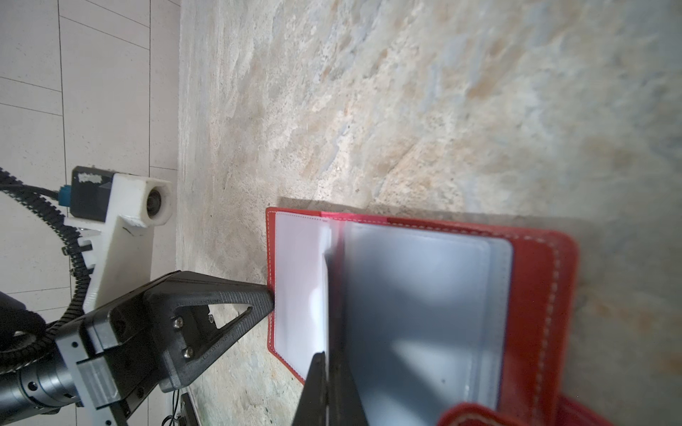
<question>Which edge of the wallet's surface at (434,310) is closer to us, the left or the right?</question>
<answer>the right edge</answer>
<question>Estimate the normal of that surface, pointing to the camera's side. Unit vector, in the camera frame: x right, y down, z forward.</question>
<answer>(-0.72, -0.04, -0.69)</answer>
